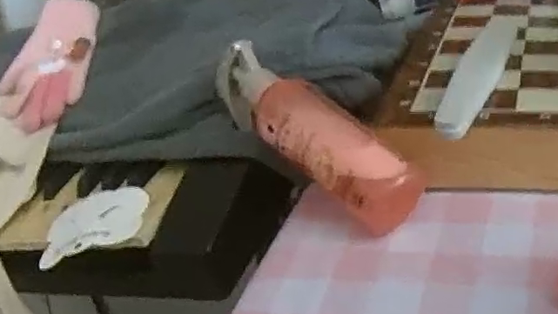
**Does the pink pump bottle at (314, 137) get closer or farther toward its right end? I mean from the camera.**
closer

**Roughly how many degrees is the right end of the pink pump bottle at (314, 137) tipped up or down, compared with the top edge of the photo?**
38 deg down

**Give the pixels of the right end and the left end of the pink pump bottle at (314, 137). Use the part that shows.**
(411, 212) and (218, 62)

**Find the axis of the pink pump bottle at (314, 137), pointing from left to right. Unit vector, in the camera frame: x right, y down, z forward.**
[0.63, 0.50, -0.59]

